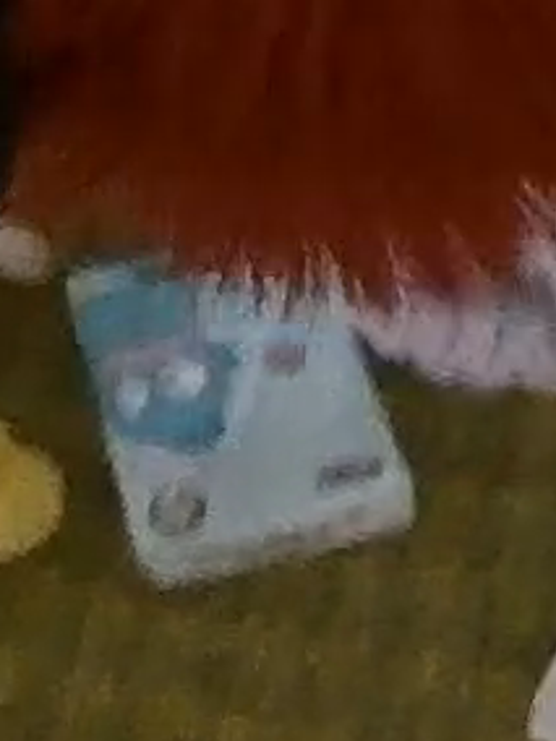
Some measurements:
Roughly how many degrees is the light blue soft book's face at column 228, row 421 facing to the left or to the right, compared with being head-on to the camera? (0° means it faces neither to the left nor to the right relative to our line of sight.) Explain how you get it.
Normal (right, down, forward): (-0.09, -0.38, -0.92)
Result: 7° left.
